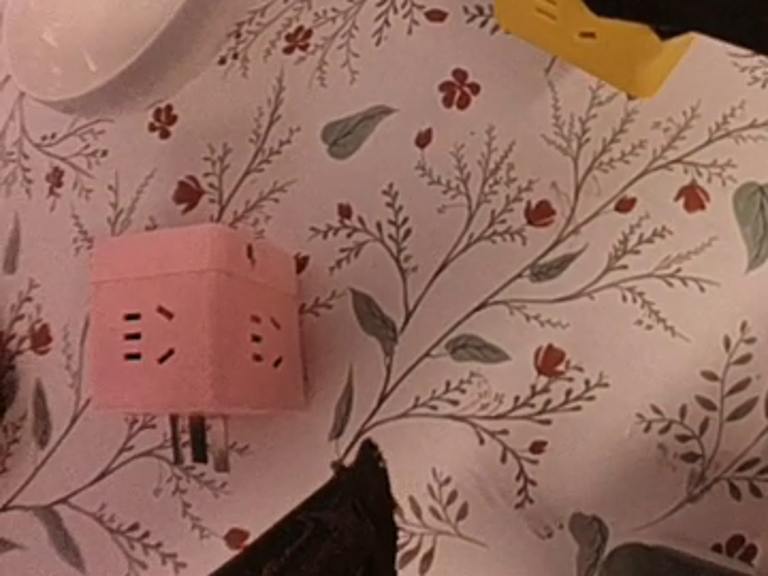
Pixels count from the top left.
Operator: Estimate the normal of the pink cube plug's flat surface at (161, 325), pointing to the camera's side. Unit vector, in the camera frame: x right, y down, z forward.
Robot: (-0.35, -0.16, -0.93)
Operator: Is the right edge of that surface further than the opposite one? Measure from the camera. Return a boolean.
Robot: False
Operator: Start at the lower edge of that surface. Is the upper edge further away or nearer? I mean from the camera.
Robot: Further away.
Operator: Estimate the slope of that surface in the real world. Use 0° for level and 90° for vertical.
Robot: 0°.
